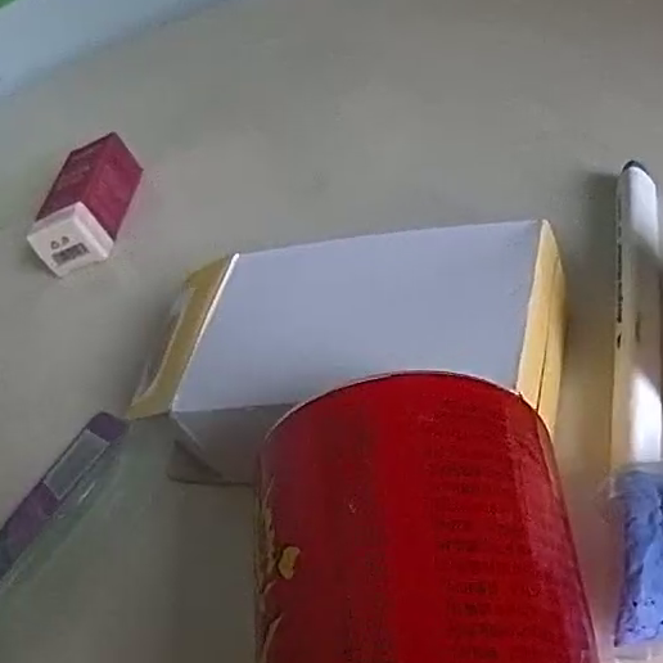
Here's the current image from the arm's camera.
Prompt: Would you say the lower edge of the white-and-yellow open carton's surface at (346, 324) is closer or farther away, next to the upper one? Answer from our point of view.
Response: closer

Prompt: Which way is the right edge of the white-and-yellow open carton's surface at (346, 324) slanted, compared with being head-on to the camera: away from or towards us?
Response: towards us

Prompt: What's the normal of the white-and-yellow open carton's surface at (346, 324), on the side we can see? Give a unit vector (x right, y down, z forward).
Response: x=-0.40, y=-0.63, z=-0.66

